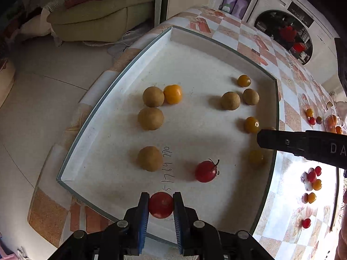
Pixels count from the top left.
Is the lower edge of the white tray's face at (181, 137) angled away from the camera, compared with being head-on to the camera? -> no
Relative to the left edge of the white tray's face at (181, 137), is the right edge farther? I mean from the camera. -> yes
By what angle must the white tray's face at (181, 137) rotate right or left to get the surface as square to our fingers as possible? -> turn it 3 deg left
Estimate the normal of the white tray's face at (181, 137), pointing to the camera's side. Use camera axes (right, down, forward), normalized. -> x=0.13, y=-0.38, z=-0.92
